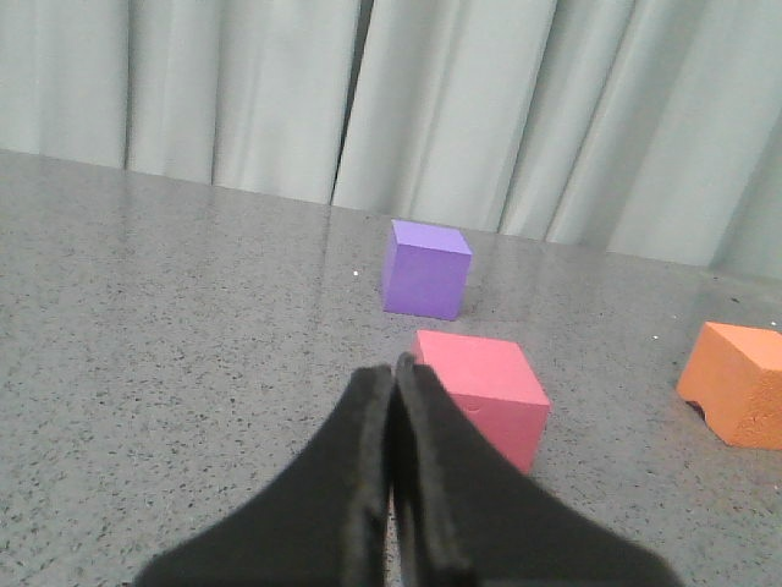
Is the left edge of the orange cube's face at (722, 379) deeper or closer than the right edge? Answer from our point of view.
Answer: deeper
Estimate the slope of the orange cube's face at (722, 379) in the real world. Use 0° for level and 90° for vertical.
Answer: 90 degrees
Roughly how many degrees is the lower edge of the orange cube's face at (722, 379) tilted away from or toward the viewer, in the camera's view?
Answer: toward the viewer by 3 degrees
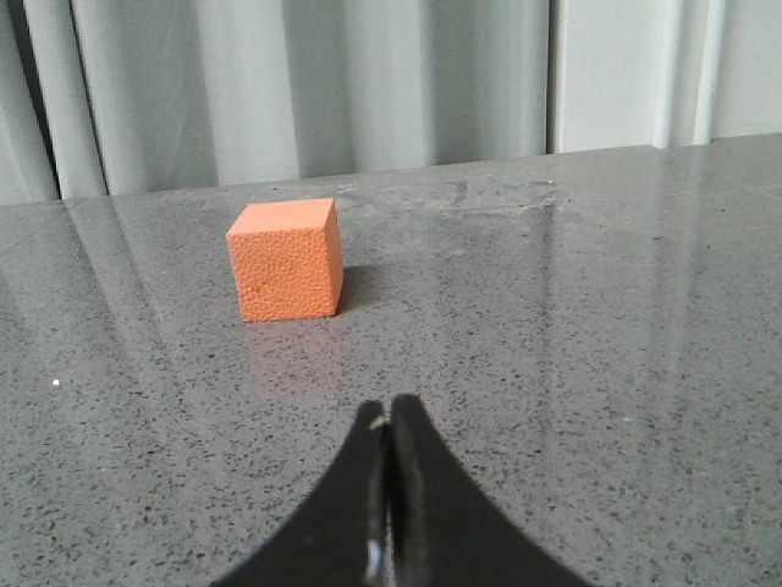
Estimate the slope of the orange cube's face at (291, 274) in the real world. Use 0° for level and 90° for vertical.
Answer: 89 degrees
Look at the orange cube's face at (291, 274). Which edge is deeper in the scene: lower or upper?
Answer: the lower edge
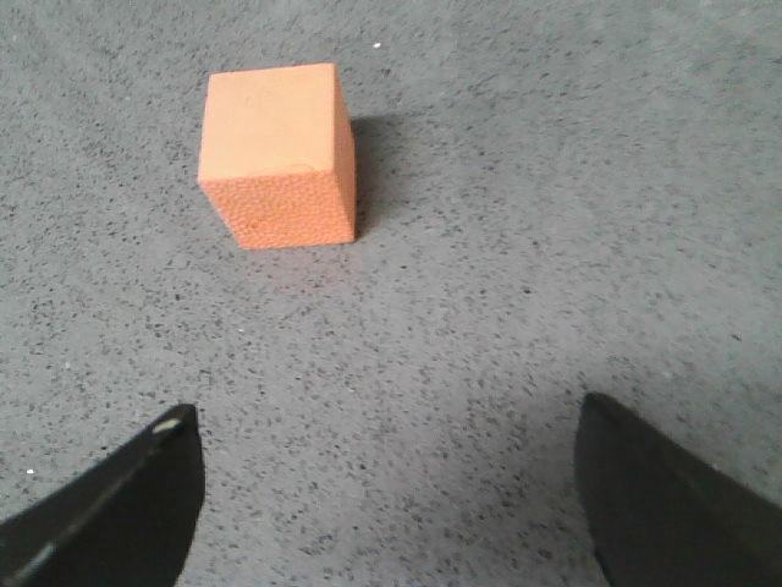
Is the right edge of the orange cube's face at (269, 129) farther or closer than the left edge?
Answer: closer
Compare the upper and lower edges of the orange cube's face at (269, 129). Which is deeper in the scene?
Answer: the upper edge
